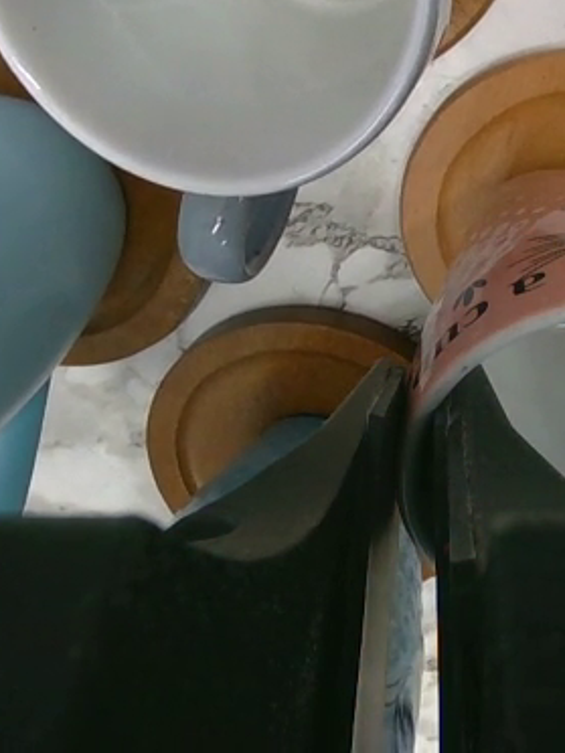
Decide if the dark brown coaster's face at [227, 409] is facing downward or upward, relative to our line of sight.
Down
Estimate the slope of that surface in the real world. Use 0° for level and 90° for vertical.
3 deg
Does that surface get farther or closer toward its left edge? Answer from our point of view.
Farther
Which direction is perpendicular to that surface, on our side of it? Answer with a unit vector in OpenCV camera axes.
(-0.26, 0.51, -0.82)
